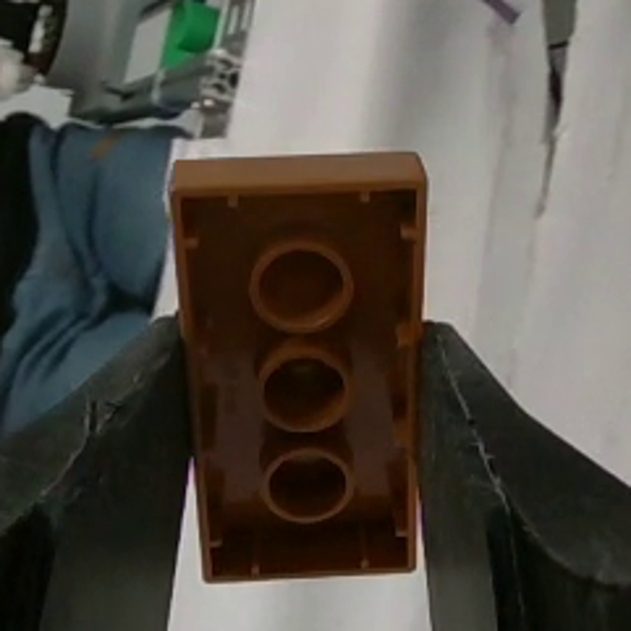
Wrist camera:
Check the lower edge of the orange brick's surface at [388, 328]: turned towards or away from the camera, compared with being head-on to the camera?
away
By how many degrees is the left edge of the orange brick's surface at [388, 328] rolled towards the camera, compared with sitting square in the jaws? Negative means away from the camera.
6
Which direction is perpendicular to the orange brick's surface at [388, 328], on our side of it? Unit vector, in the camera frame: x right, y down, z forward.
x=0.06, y=0.49, z=-0.87
